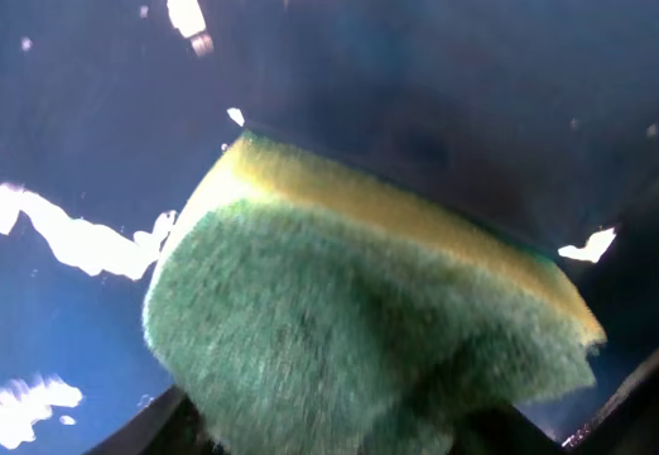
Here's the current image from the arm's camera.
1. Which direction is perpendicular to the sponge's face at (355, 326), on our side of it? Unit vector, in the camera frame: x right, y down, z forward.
(0.01, 0.25, -0.97)
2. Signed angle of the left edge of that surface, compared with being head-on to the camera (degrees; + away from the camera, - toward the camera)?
-4
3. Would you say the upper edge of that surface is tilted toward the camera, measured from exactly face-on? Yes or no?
yes
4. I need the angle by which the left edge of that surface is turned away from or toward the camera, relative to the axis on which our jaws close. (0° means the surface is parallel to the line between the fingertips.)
1° toward
